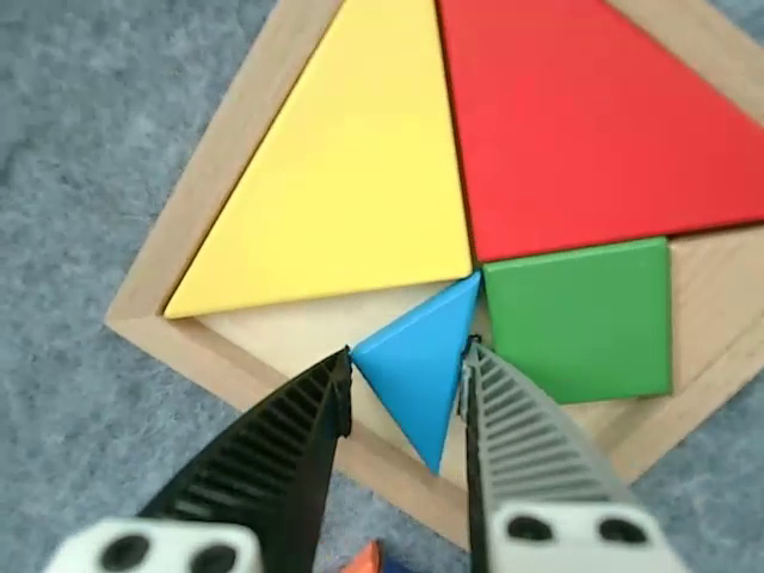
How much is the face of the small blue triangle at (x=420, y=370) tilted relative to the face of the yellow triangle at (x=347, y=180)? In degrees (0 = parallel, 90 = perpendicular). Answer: 2°
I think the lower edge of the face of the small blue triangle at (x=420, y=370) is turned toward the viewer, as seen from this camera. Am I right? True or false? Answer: False
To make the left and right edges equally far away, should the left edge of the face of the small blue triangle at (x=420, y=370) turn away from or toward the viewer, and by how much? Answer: Turn it 4° toward the viewer
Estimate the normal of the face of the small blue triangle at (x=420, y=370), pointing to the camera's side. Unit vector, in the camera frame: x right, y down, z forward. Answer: [-0.12, 0.31, -0.94]
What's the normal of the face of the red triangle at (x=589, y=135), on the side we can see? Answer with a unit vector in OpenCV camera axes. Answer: [-0.07, 0.29, -0.95]
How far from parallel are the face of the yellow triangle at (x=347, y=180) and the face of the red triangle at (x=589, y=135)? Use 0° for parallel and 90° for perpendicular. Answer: 1°
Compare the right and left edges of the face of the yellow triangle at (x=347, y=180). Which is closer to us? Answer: Right
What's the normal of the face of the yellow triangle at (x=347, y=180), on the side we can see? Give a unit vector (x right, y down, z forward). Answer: [-0.10, 0.29, -0.95]
